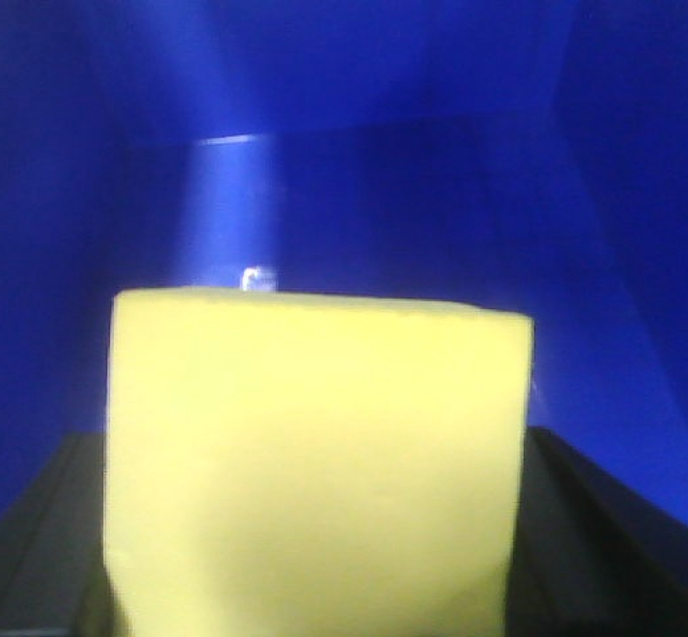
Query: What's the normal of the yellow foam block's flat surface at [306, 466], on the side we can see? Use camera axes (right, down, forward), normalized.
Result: [0.03, 0.02, -1.00]
